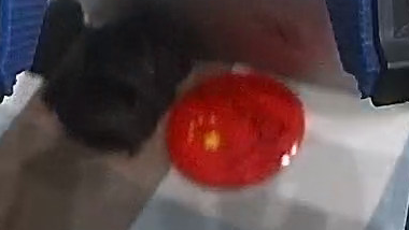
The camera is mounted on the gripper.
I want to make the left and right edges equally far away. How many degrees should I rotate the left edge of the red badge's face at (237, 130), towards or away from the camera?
turn it towards the camera by 10°
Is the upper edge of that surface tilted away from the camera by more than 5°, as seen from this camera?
yes
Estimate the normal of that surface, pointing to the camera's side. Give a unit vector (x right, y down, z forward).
[-0.20, -0.36, -0.91]
